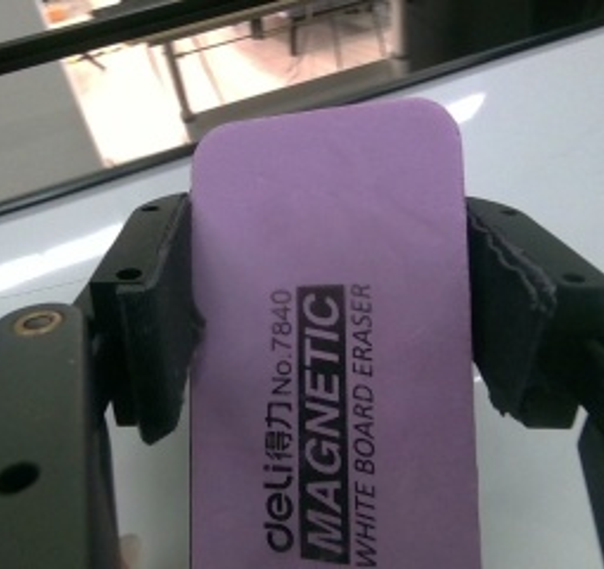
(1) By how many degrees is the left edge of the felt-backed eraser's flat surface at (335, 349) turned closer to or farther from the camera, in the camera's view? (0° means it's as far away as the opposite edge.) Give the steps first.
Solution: Normal (right, down, forward): x=-0.12, y=-0.06, z=-0.99
Result: 3° farther
